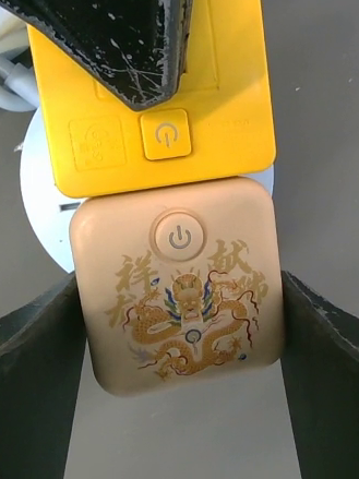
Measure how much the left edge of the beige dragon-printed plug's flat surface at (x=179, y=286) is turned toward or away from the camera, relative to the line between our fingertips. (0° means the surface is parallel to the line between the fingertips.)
toward by 9 deg
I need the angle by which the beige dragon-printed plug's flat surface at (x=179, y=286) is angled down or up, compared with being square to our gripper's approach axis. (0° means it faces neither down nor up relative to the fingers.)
up by 43 deg
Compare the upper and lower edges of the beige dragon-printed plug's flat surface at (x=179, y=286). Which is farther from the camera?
lower
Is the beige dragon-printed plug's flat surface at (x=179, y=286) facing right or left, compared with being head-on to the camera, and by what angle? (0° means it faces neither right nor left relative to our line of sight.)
right by 8 deg
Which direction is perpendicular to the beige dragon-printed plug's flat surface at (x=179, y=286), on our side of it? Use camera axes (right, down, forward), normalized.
x=0.14, y=0.17, z=-0.98
